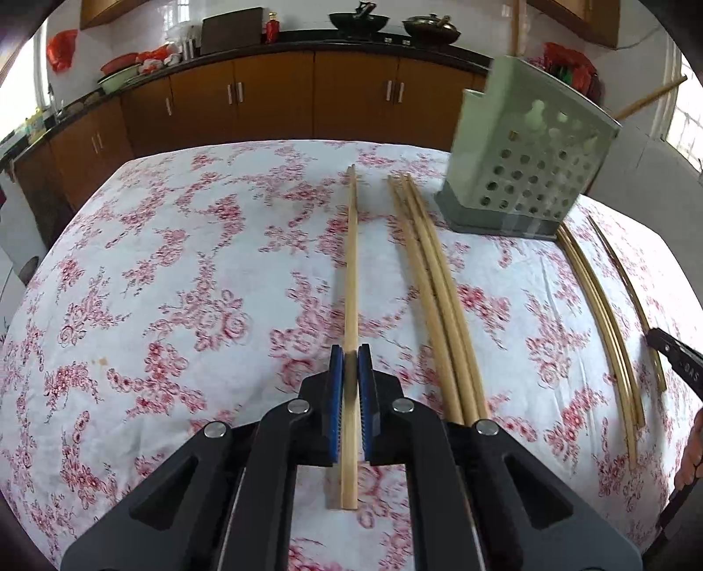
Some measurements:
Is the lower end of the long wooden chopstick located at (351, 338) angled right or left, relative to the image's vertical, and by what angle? Left by 1°
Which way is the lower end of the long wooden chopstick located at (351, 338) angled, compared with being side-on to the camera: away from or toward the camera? Toward the camera
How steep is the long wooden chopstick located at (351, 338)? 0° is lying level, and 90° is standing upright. 0°
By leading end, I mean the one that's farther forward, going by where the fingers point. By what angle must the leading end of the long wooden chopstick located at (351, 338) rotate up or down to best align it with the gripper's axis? Turn it down by 37°
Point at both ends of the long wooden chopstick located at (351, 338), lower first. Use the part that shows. (349, 509) and (352, 165)
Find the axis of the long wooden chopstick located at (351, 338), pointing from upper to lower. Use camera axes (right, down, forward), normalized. (-0.01, 0.79, -0.61)
